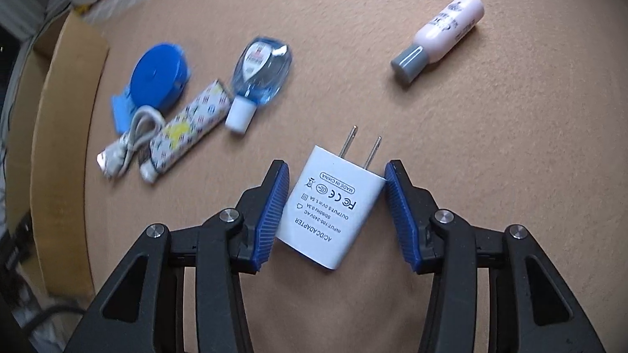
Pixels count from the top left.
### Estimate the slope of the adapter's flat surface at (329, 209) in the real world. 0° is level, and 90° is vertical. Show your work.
Normal (right, down, forward): [-0.23, -0.04, -0.97]
Up: [-0.18, -0.06, -0.98]
Result: 3°

